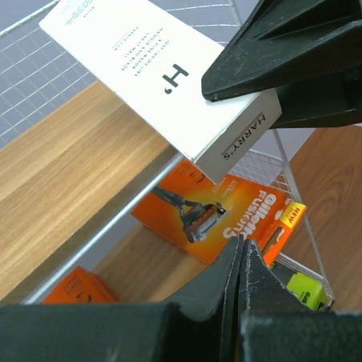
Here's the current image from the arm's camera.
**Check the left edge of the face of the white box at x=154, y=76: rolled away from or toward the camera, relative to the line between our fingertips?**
Away

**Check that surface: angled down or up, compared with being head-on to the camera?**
Up

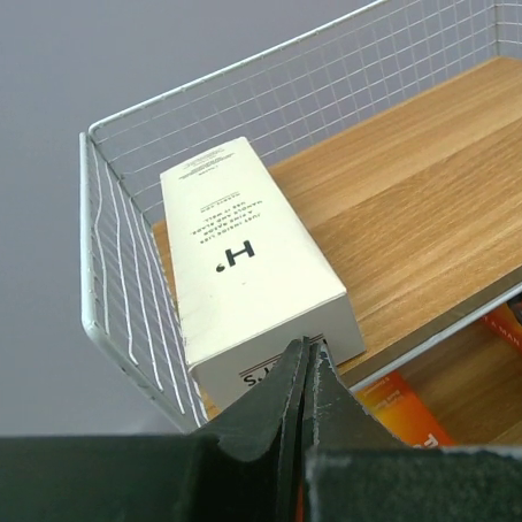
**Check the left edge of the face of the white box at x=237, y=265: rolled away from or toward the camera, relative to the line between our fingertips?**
Away

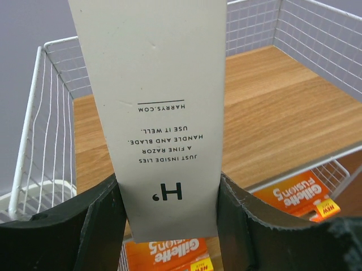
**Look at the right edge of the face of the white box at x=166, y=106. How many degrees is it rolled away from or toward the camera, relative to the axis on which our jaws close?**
3° away

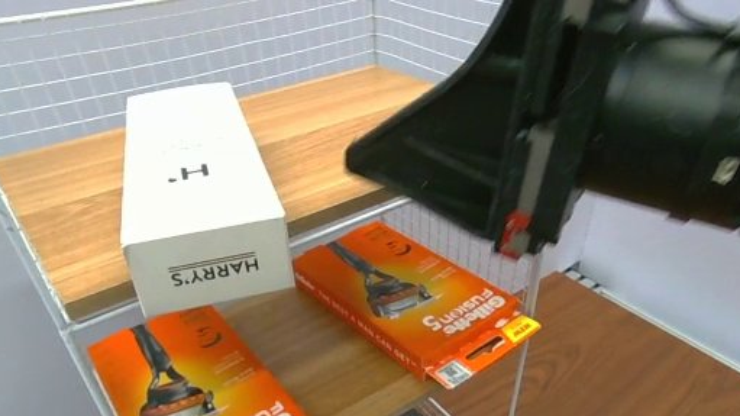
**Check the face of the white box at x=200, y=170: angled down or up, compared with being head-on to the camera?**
Up

